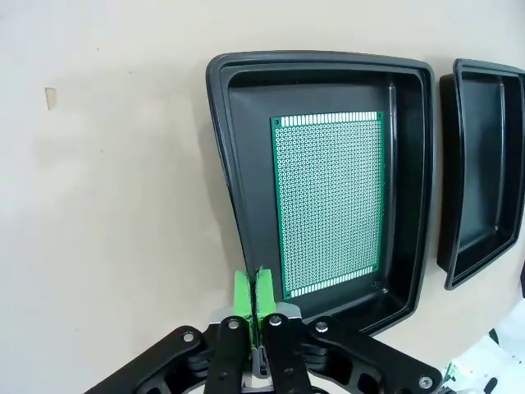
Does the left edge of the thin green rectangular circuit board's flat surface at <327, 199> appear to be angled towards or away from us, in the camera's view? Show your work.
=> Normal (right, down, forward): [0.31, 0.26, -0.92]
Result: Towards
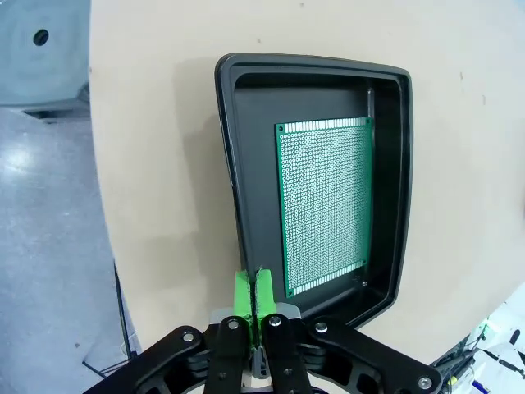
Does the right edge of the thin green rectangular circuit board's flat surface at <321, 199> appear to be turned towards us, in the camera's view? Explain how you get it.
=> Normal (right, down, forward): [0.43, 0.24, -0.87]
Result: No
